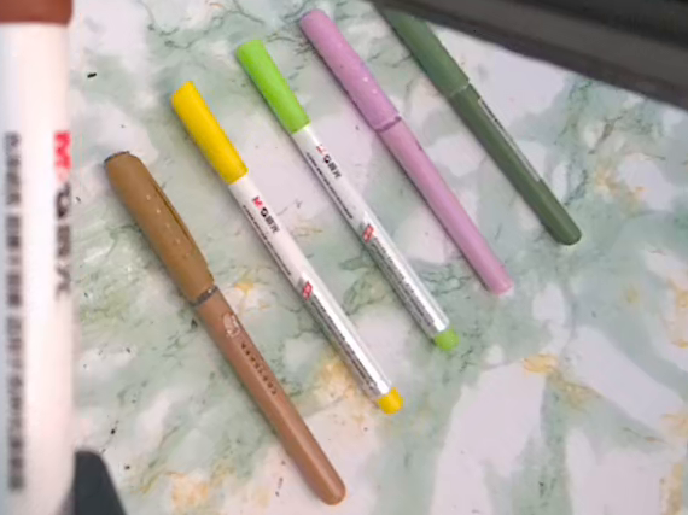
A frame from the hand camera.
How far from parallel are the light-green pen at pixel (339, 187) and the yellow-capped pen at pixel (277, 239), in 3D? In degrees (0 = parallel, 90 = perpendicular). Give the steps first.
Ends: lower (451, 350); upper (242, 44)
Axis, upper to lower (right, down, forward): [0.54, 0.81, 0.23]
Other ends: upper (177, 89); lower (395, 412)
Other axis, lower to upper: [-0.54, -0.80, -0.26]
Result: 2°

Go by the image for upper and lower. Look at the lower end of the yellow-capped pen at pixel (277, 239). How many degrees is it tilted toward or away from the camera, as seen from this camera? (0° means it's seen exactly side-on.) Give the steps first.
Ends: lower (395, 412); upper (177, 89)
Axis, upper to lower (right, down, forward): [0.54, 0.80, 0.26]
Result: 13° away

